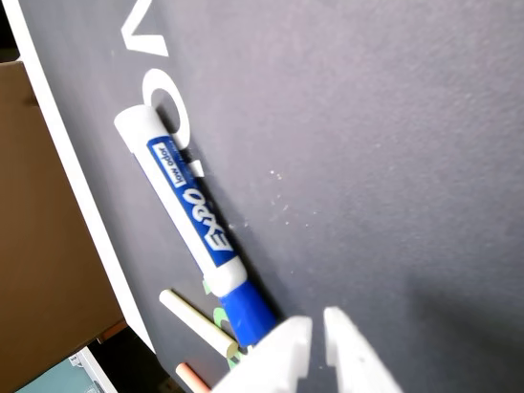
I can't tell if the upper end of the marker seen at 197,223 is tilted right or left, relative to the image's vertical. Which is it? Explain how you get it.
Ends: upper 131,107; lower 261,339
Result: left
